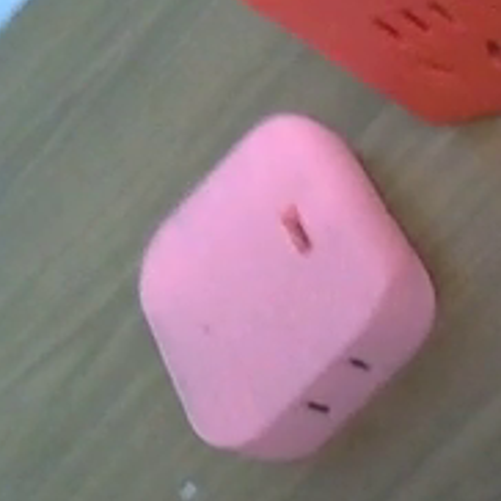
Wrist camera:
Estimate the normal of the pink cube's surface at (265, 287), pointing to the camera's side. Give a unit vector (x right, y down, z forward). (-0.69, -0.34, -0.63)
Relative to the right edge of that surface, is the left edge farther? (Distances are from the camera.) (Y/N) Y
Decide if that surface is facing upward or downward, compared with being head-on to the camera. Up
